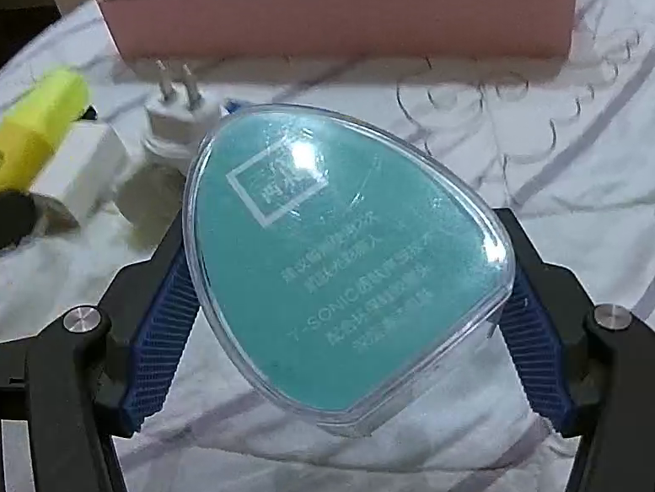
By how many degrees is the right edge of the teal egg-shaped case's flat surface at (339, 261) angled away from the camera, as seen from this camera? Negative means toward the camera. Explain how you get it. Normal (right, down, forward): [-0.09, -0.39, -0.92]
Result: -5
